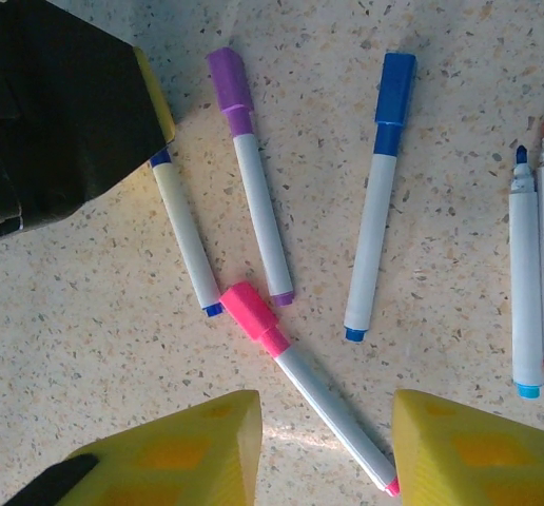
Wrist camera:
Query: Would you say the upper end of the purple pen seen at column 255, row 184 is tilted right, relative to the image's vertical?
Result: No
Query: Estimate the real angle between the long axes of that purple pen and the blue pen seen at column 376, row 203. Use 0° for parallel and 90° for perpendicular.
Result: 22 degrees
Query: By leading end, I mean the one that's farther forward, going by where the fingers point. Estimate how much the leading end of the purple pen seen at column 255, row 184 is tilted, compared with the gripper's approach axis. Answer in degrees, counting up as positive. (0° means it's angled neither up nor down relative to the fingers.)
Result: 70
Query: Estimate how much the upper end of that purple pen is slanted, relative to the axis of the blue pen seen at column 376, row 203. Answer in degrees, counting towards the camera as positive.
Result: -9
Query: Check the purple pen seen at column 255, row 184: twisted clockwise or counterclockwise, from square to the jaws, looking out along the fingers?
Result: Counterclockwise
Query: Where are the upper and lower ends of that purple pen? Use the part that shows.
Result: column 221, row 48 and column 285, row 305
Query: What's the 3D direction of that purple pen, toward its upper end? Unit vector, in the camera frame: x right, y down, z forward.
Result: (-0.24, -0.97, -0.07)
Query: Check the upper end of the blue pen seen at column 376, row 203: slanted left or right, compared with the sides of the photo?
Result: Right
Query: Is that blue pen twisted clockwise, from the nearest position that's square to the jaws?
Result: Yes
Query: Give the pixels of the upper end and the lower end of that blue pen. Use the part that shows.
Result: column 402, row 53 and column 352, row 341
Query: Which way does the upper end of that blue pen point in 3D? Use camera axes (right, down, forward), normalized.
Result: (0.12, -0.97, -0.21)
